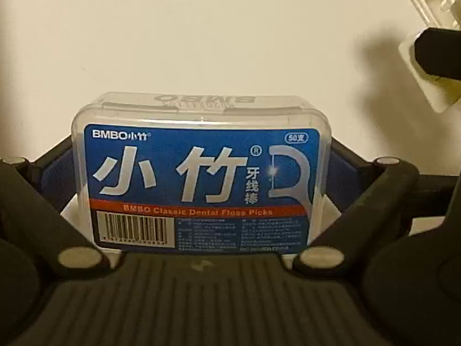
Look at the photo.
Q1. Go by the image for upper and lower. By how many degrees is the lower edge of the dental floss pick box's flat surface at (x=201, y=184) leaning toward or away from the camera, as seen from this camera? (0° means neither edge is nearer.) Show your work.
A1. Normal (right, down, forward): (0.04, 0.32, -0.95)
Result: Away from the camera by 20 degrees

